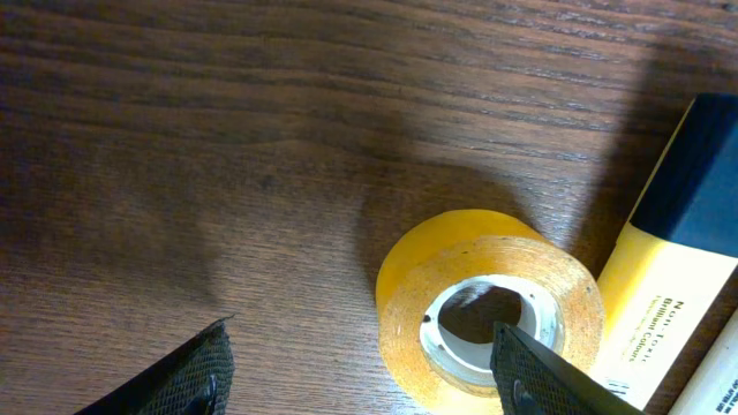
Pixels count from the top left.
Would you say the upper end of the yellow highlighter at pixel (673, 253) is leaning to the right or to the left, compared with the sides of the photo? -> to the right
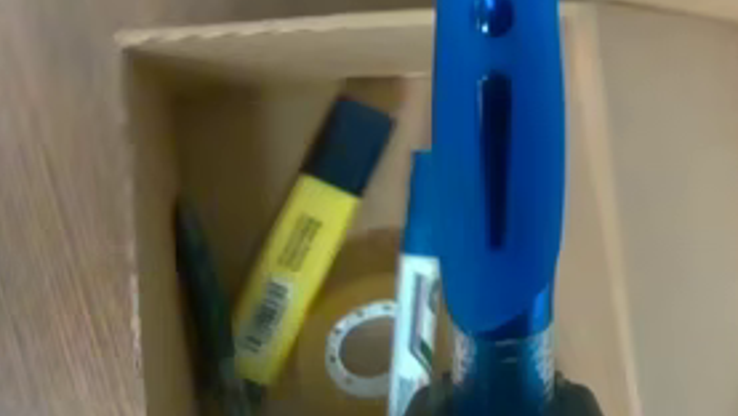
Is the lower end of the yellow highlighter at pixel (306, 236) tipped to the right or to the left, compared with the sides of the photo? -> to the left
